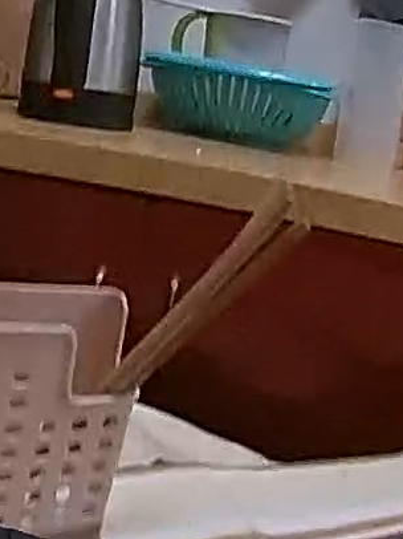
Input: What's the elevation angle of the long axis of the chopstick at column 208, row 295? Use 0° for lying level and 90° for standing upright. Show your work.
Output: Ends: upper column 301, row 193; lower column 111, row 394
Axis, lower to upper (right, down, forward): (0.65, -0.69, -0.31)
Up: (0.20, -0.95, -0.23)
Result: 59°.
